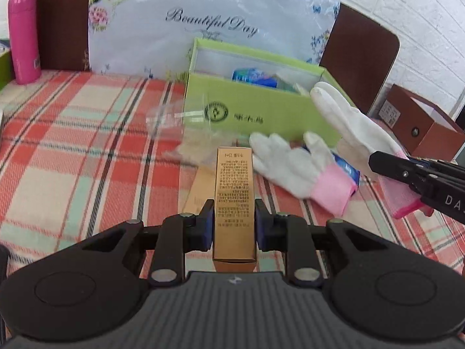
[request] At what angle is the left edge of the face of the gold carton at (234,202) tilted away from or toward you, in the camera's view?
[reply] 1 degree away
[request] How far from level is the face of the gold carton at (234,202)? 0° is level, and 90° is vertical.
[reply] 18 degrees
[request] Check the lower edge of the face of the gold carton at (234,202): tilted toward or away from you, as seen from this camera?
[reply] toward
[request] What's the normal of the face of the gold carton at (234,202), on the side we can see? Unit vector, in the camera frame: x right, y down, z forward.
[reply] [-0.03, -0.54, -0.84]
